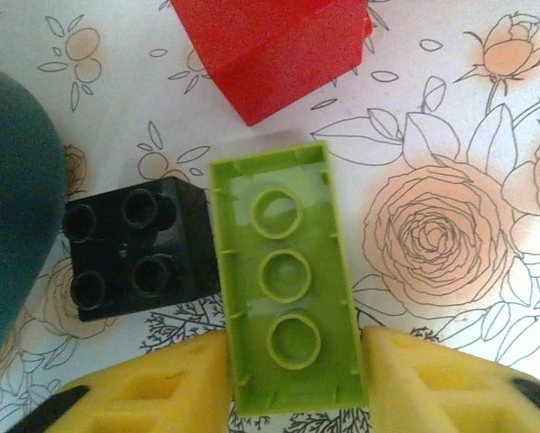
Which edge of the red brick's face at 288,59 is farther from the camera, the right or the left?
Right
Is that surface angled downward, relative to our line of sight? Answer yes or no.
Yes
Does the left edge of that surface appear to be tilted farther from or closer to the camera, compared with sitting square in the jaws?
Closer
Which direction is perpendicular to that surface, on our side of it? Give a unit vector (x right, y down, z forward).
[0.43, 0.87, -0.22]
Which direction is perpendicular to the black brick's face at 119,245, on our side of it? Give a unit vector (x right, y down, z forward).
[-0.15, -0.08, -0.98]
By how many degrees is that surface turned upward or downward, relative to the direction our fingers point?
31° up
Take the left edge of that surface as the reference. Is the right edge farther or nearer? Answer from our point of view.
Nearer
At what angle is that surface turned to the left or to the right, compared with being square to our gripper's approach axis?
5° left
